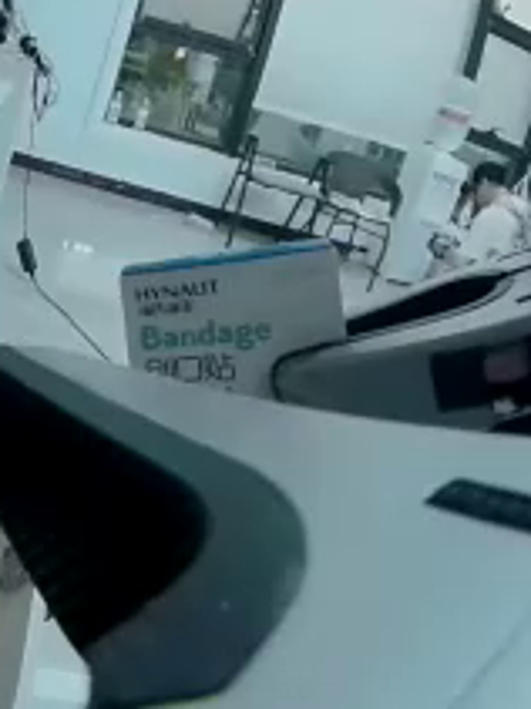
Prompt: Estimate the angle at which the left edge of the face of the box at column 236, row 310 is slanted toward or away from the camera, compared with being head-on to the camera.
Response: 4° away.

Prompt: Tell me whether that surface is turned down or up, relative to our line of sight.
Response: Down.

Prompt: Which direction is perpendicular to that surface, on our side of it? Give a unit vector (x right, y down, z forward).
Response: x=-0.02, y=0.25, z=-0.97

